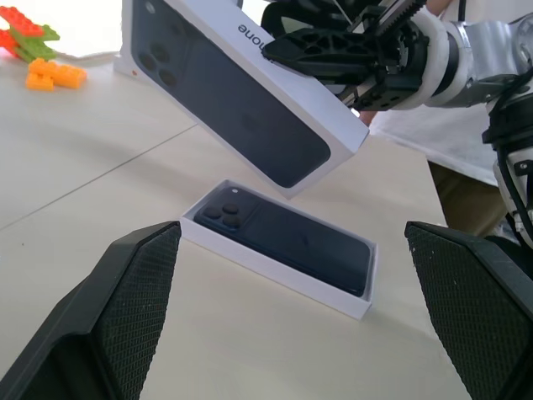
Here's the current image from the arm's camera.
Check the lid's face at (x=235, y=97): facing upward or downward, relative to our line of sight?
downward
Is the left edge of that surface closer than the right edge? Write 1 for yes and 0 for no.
0
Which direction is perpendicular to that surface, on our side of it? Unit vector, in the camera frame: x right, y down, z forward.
[-0.48, 0.67, -0.56]
